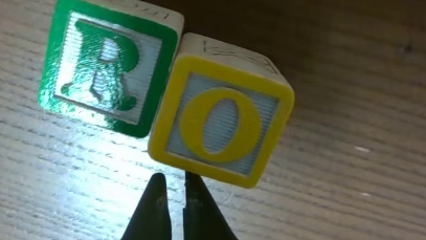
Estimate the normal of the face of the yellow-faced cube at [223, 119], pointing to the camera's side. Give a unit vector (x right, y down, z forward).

[0.04, 0.39, -0.92]

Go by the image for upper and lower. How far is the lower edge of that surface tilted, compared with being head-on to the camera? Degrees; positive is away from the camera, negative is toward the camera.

23

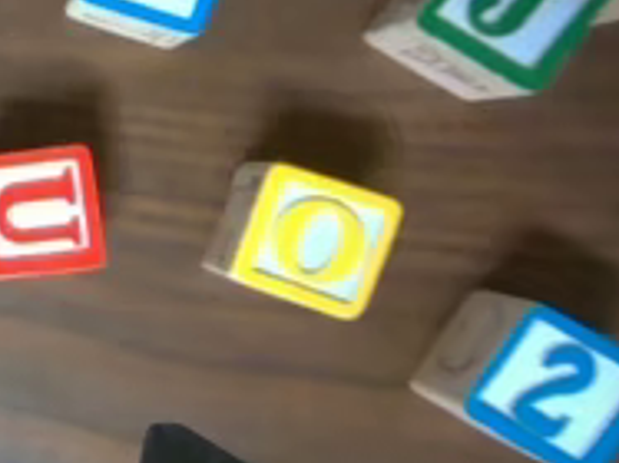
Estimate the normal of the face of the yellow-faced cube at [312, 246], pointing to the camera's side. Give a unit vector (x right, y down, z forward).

[0.24, 0.07, -0.97]

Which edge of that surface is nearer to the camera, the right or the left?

the left edge

